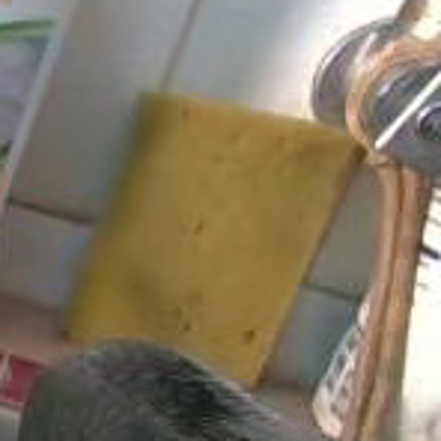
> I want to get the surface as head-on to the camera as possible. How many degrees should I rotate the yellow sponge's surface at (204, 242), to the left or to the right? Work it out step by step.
Normal (right, down, forward): [0.14, 0.16, -0.98]
Result: Turn it 8° left
